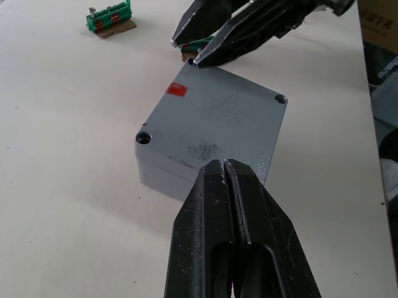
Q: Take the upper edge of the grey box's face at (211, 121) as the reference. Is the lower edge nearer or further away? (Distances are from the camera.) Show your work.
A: Normal (right, down, forward): (0.16, -0.48, -0.86)
Result: nearer
